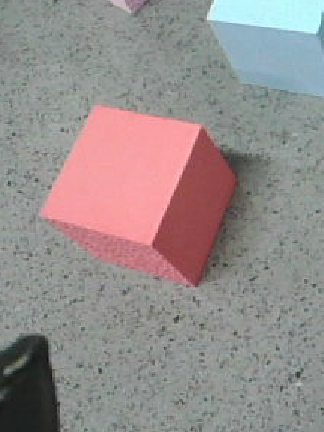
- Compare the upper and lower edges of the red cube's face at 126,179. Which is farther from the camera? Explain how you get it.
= Normal (right, down, forward): [-0.36, -0.39, -0.85]
Result: Upper
